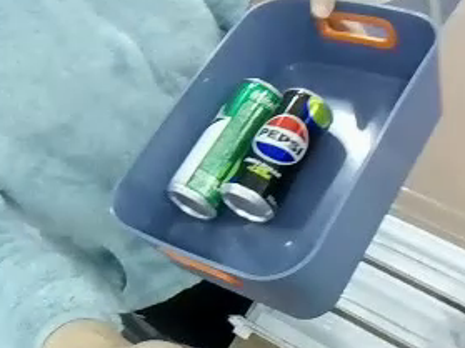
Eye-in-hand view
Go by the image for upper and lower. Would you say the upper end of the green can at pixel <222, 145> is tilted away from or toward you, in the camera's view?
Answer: away
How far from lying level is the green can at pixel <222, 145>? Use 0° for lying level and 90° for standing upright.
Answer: 4 deg
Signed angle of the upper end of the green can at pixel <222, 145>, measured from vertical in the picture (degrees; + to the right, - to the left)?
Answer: 34
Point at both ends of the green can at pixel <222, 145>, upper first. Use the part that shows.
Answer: <265, 81> and <180, 209>
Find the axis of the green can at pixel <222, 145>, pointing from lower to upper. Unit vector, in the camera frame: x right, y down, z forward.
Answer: (0.51, -0.82, 0.27)
